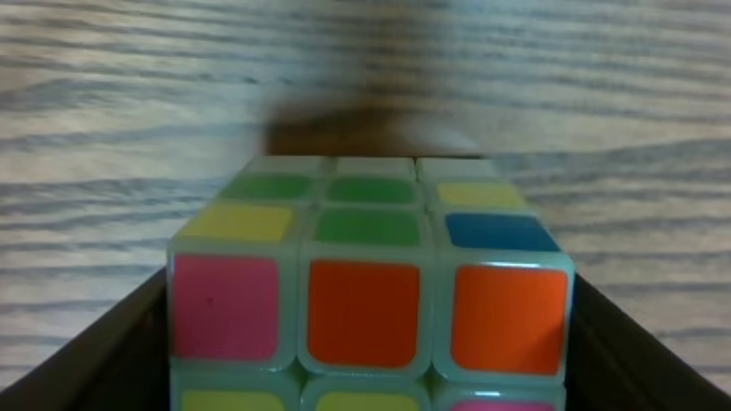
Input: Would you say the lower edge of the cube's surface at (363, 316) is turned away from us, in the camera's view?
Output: Yes
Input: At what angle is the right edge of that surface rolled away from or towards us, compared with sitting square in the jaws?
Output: 1 degree towards us
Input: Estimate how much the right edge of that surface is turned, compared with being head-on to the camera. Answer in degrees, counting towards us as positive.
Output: 1
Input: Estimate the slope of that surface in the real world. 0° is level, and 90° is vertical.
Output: 1 degree
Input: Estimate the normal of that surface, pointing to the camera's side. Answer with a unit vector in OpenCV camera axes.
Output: x=-0.02, y=0.29, z=-0.96
